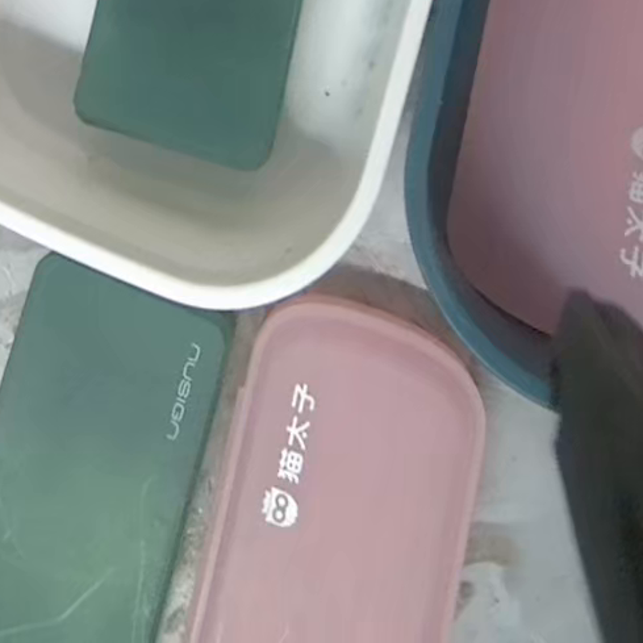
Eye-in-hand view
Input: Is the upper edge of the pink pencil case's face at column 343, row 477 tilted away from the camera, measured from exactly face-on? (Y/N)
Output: N
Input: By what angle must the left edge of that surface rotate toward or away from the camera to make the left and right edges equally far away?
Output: turn it away from the camera by 1 degree
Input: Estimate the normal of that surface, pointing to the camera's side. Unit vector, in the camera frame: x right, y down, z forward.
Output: [0.01, 0.22, -0.97]
